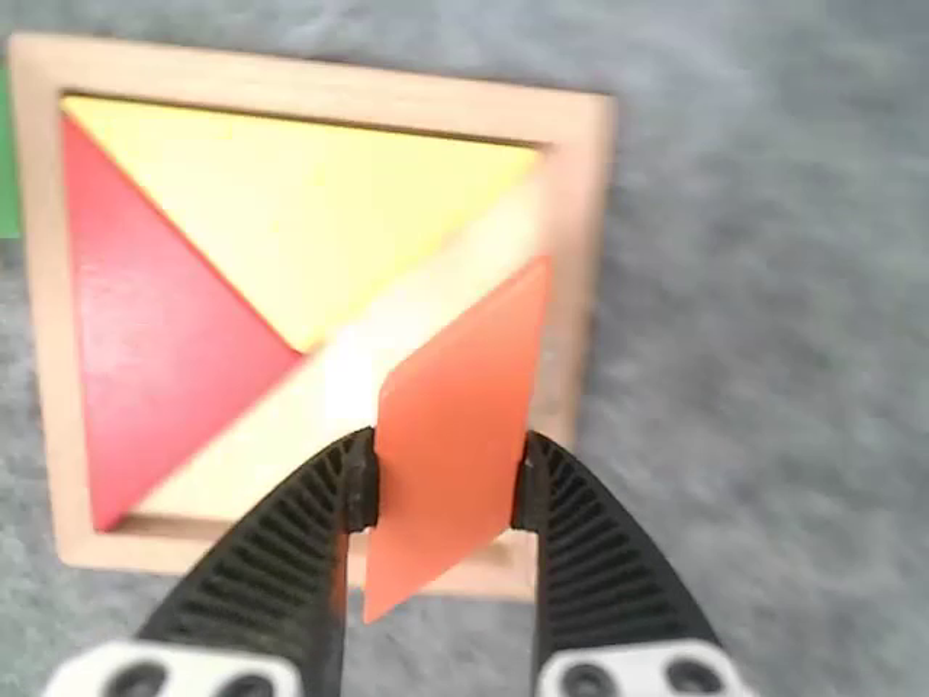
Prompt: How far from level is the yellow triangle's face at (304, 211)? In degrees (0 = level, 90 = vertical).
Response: 2 deg.

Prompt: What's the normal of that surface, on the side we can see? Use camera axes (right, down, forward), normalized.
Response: x=0.04, y=0.31, z=-0.95

